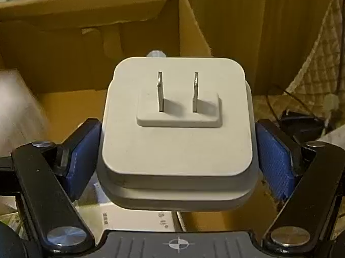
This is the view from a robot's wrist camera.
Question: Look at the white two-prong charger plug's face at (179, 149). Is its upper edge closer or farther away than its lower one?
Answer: farther away

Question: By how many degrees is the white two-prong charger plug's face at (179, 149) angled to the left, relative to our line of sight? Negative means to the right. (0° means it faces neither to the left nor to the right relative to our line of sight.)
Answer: 2

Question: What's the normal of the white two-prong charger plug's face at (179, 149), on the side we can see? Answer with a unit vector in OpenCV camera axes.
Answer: (-0.04, -0.57, -0.82)

